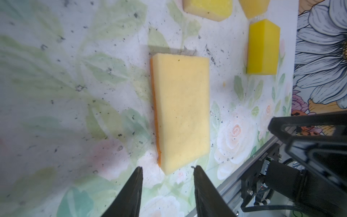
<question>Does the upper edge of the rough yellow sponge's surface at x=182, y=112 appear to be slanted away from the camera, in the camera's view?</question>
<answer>Nope.</answer>
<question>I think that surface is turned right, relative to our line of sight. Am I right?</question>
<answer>Yep.</answer>
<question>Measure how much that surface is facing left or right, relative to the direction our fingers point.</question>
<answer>35 degrees right.</answer>
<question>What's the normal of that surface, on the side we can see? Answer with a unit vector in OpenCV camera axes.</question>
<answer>[0.59, 0.14, -0.80]</answer>
